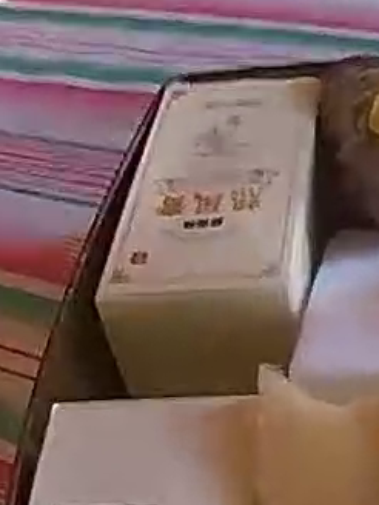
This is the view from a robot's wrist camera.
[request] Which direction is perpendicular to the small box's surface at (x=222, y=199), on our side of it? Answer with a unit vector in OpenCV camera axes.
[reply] x=-0.20, y=-0.74, z=-0.64
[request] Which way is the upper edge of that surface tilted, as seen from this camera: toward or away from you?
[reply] away from me
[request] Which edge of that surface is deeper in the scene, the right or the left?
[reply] the left edge
